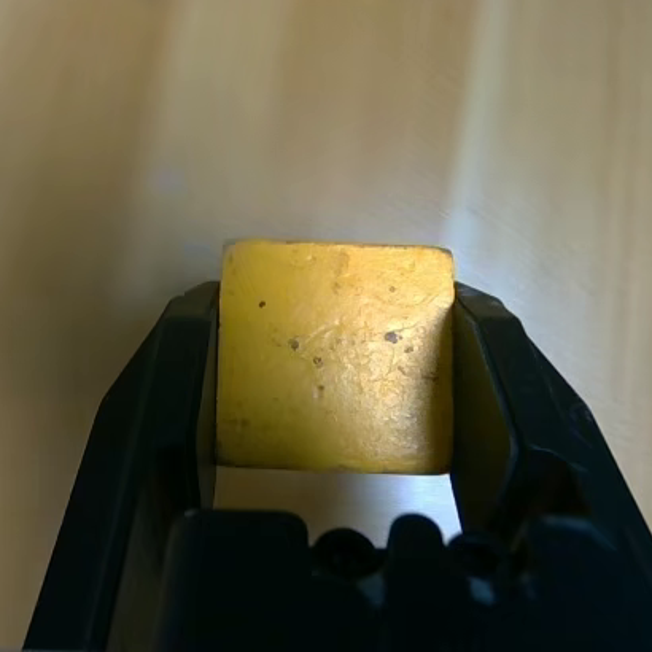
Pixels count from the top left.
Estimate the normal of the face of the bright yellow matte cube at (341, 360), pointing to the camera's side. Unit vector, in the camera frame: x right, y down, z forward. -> [0.07, -0.09, -0.99]
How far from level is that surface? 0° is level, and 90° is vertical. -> 3 degrees.
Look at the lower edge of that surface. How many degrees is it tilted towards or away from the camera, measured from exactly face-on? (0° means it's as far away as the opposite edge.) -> Towards the camera by 2 degrees.
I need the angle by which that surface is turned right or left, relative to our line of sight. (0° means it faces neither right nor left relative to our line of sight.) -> Right by 5 degrees.
